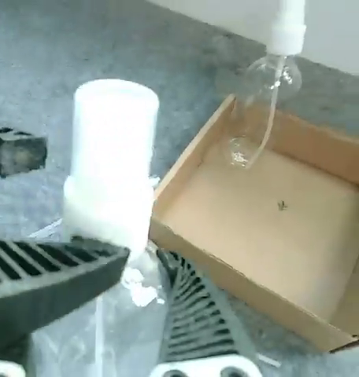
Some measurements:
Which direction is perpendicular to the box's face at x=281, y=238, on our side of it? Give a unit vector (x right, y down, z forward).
[0.12, -0.57, -0.81]
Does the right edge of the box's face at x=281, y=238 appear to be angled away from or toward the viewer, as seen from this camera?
away
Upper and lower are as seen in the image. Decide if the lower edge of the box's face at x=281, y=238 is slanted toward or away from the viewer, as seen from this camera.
toward
